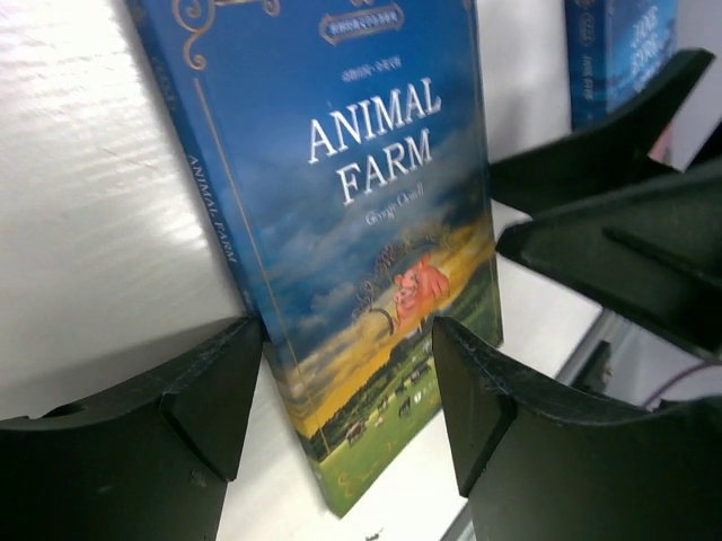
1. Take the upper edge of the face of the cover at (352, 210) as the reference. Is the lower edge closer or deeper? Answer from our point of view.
deeper
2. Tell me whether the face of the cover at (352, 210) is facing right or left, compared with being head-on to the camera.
right
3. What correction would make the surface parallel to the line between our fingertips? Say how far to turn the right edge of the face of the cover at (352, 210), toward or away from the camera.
turn it toward the camera by 45 deg
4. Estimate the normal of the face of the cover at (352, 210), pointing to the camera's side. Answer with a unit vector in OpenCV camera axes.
x=0.71, y=0.20, z=-0.68
